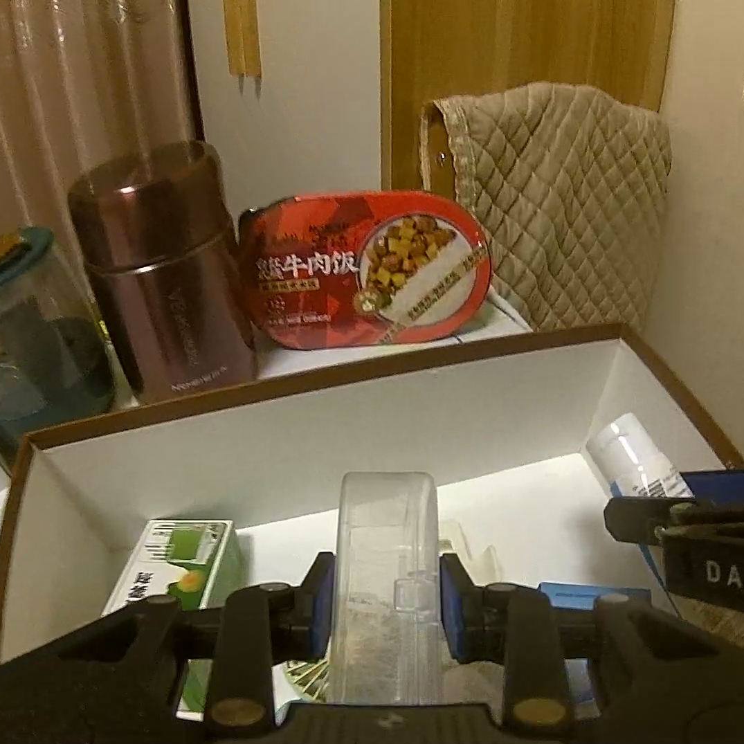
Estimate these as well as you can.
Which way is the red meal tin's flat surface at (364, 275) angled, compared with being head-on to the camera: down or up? down
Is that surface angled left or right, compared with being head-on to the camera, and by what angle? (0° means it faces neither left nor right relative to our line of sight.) 2 deg right
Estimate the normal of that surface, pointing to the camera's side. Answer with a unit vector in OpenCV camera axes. [0.05, 0.41, -0.91]
